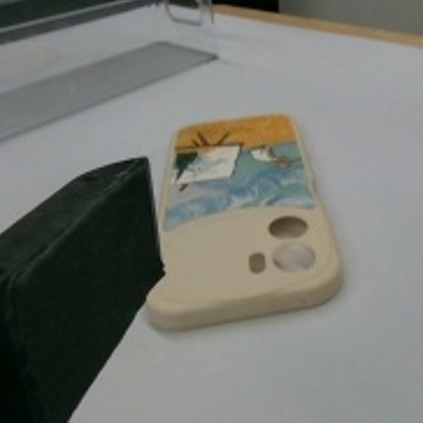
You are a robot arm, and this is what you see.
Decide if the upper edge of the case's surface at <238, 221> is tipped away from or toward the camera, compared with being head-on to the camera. away
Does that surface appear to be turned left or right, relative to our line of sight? left
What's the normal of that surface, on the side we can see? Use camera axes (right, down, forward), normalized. x=-0.17, y=-0.80, z=-0.58
